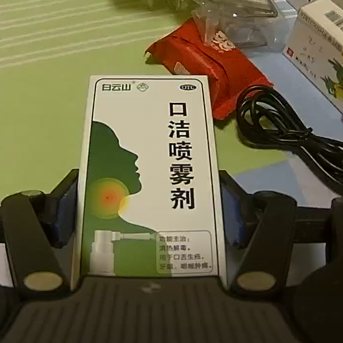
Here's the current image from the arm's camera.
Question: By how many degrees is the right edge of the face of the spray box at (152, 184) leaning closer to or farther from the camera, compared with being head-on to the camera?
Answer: 0 degrees

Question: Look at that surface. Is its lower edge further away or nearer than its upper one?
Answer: nearer

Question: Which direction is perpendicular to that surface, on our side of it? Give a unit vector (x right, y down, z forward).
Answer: [0.04, -0.42, -0.91]

